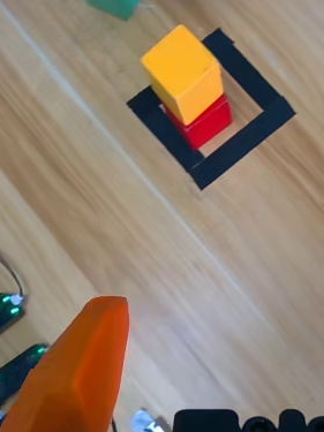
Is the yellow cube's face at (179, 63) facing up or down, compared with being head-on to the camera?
Up
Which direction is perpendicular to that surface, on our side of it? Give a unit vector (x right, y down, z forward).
(-0.24, -0.23, -0.94)
